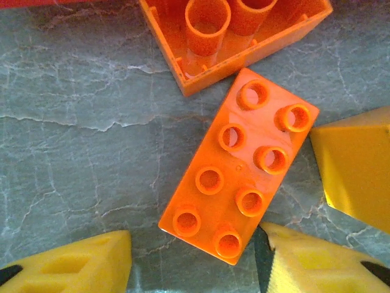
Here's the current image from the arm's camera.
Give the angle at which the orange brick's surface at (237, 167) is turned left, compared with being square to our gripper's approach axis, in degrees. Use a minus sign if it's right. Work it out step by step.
Normal (right, down, forward): (0.00, 0.04, -1.00)
Fingers: (0.00, -0.43, 0.90)
Result: -1
